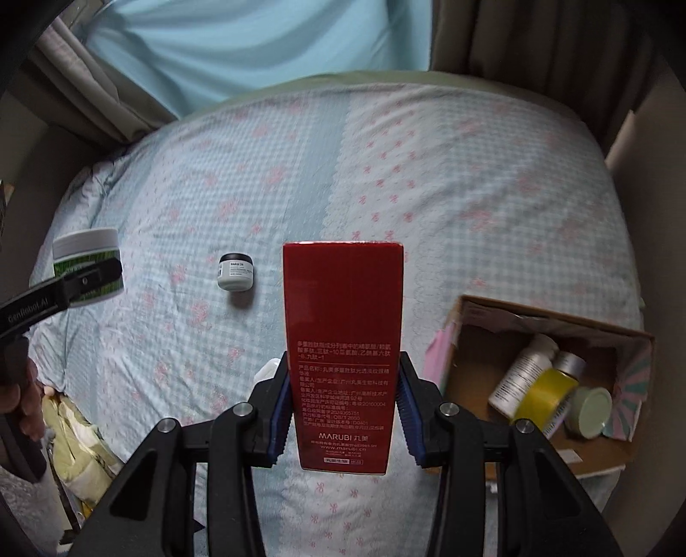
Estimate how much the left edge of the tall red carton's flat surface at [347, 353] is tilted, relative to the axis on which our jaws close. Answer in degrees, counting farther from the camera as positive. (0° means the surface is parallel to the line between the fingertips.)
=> 5
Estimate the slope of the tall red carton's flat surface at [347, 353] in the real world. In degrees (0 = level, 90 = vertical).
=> 23°
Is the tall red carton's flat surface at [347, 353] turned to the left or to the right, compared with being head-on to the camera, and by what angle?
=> 4° to the left
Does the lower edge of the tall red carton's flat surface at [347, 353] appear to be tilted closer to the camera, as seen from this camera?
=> No
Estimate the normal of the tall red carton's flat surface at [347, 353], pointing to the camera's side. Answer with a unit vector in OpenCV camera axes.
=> [-0.09, 0.10, -0.99]
